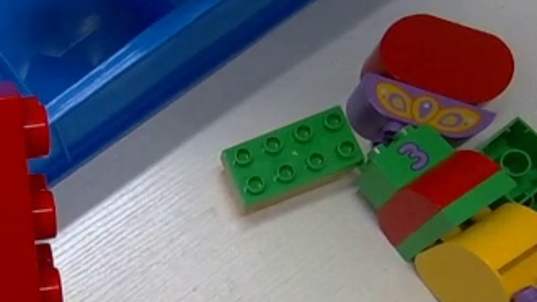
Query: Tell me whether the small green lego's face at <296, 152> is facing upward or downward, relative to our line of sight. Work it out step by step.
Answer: Normal (right, down, forward): [0.15, -0.33, -0.93]
Result: up
